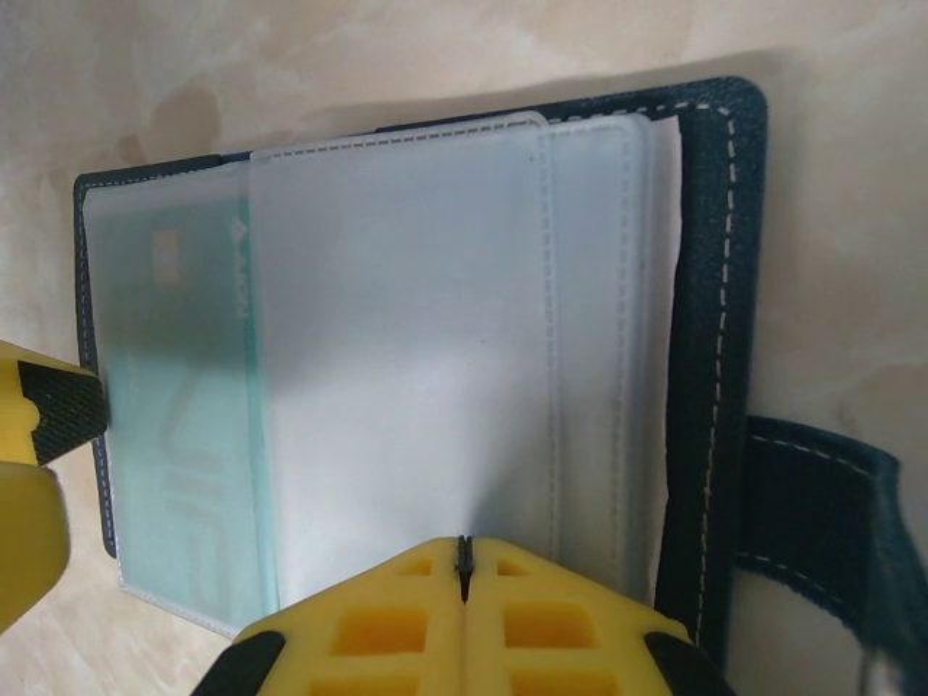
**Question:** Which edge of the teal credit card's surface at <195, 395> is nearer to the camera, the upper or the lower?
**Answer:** upper

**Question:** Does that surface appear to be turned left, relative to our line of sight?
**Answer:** yes

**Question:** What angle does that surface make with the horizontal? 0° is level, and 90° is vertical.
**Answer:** 2 degrees

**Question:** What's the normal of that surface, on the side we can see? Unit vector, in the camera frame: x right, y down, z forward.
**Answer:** [-0.49, 0.13, -0.86]

